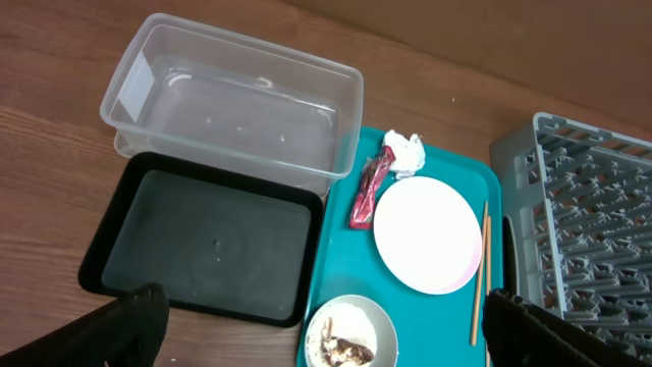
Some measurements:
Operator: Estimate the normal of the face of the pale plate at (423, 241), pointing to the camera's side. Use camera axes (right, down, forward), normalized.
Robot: (0.23, -0.36, -0.91)
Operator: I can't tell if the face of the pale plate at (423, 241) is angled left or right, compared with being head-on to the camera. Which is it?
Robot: Right
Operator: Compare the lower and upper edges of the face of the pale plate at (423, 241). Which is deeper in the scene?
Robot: Upper
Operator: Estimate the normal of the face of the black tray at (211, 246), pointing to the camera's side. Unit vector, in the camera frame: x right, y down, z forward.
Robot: (0.23, -0.35, -0.91)
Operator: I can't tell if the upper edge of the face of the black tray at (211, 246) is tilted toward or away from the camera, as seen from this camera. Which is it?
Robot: Away
